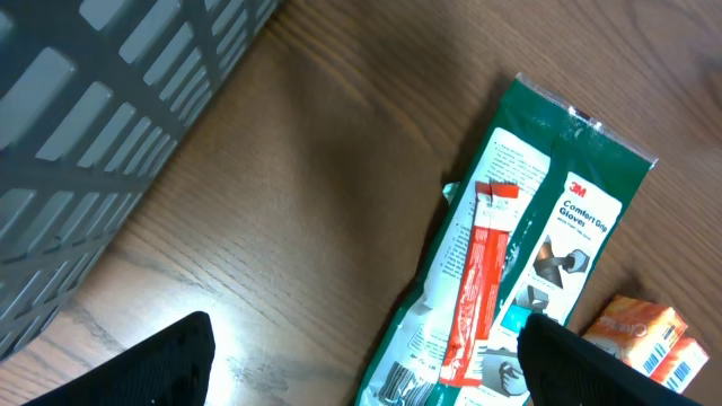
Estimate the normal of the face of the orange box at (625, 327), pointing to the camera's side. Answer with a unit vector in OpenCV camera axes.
(-0.67, -0.74, -0.09)
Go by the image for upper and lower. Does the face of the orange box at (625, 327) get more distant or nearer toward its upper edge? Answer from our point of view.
More distant
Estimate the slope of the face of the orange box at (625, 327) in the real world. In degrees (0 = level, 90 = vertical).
89 degrees
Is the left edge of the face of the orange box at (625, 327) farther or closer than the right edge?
Farther
